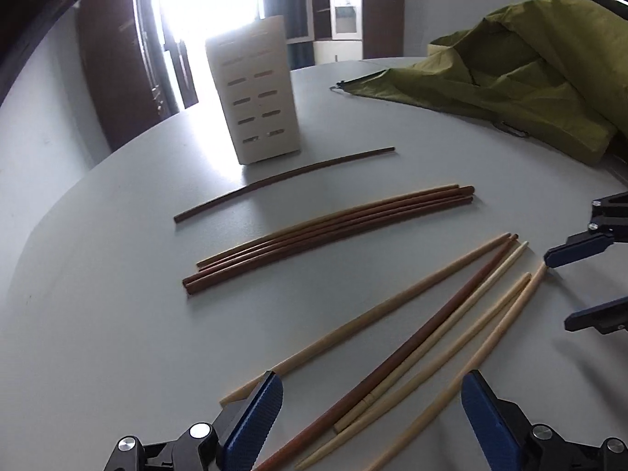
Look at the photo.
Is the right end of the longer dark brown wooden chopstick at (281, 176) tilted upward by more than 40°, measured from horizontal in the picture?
No
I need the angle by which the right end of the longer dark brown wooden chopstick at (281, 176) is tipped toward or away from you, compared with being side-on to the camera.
Away by 13°
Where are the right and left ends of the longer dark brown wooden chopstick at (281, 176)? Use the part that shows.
(395, 149) and (174, 220)
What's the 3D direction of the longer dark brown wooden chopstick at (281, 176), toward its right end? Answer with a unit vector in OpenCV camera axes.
(0.91, -0.34, 0.23)
